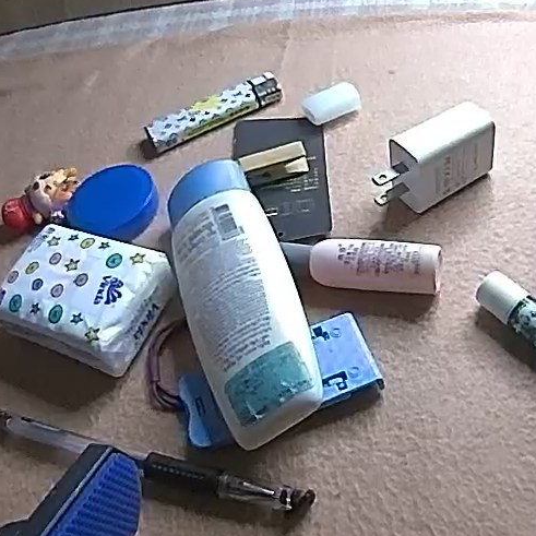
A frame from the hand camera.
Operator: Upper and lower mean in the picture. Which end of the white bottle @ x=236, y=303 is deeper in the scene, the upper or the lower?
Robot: Upper
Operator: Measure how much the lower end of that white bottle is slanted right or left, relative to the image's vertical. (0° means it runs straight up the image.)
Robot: 18 deg right
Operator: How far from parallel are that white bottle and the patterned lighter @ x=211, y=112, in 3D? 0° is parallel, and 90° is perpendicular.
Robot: 80 deg
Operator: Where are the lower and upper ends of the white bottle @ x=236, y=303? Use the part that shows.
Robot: x=284, y=439 and x=194, y=165
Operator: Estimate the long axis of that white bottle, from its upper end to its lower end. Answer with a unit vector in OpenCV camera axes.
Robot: (0.27, 0.71, -0.65)
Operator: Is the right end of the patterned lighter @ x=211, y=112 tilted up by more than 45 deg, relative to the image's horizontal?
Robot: No
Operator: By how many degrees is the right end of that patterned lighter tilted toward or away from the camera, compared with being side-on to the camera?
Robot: 9 deg away
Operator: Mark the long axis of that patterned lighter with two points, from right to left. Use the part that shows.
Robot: x=278, y=83 and x=145, y=143
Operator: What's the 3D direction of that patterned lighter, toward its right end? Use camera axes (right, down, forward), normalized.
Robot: (0.88, -0.45, 0.14)
